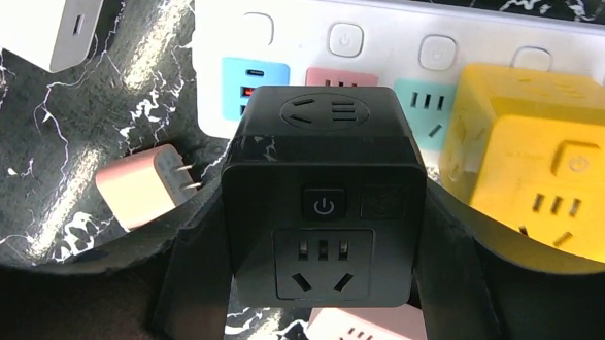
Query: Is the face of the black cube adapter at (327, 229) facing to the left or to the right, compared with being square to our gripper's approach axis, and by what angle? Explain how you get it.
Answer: Normal (right, down, forward): (-0.05, 0.47, -0.88)
Fingers: (0.04, -0.83, 0.56)
Result: 1 deg right
